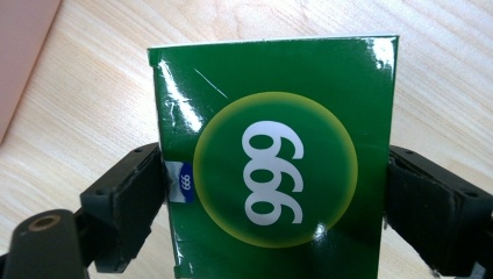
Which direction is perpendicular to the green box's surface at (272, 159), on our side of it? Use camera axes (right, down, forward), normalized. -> x=-0.07, y=0.23, z=-0.97
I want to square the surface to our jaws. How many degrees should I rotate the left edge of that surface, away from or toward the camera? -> Turn it toward the camera by 4 deg
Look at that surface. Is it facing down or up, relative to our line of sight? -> Down
